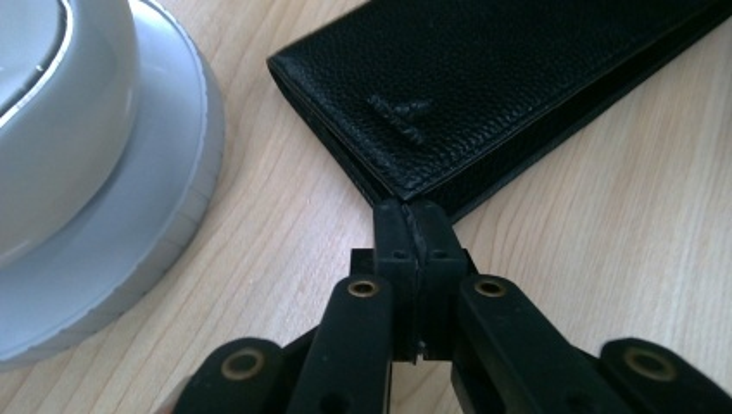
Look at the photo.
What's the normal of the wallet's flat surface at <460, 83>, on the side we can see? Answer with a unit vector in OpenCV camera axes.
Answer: [-0.06, -0.39, -0.92]
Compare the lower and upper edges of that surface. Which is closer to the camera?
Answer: Lower
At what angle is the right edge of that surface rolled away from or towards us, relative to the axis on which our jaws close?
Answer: Towards by 3°
